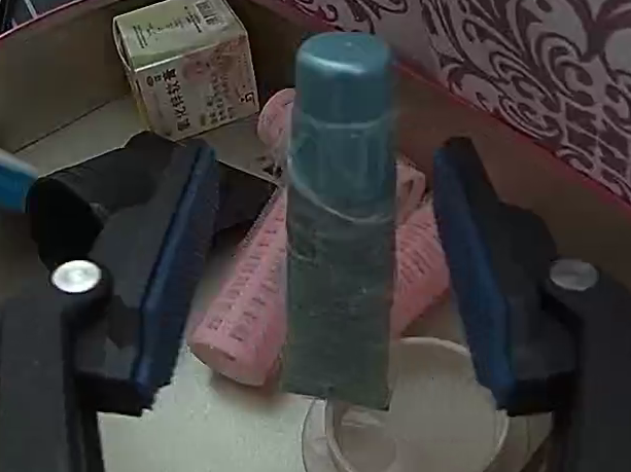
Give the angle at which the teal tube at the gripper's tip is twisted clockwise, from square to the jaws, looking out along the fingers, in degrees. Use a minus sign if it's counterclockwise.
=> 1
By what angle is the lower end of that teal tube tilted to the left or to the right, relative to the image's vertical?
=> left by 3 degrees
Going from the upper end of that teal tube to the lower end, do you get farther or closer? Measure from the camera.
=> farther
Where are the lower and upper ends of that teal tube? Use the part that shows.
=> (x=333, y=409) and (x=352, y=32)
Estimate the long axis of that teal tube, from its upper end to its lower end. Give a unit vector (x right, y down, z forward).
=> [-0.02, 0.83, 0.55]
